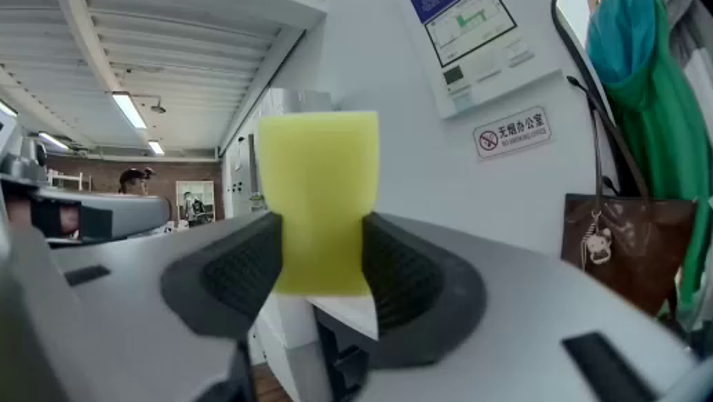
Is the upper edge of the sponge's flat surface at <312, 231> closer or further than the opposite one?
Closer
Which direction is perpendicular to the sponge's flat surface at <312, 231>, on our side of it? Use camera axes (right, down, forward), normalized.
(0.20, 0.26, -0.94)
